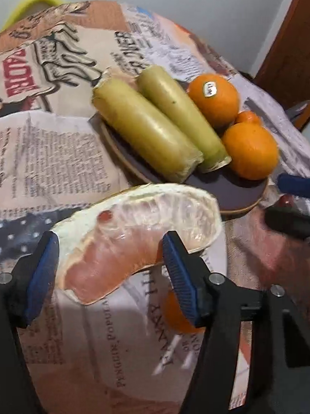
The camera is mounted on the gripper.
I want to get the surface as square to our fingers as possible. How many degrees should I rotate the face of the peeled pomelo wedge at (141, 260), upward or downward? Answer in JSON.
{"turn": "down", "degrees": 33}

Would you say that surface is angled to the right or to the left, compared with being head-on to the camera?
right

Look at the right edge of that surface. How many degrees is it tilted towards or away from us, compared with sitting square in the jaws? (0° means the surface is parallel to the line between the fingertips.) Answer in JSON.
{"direction": "away", "degrees": 5}

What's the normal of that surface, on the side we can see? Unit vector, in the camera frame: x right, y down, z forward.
[0.28, -0.19, -0.94]

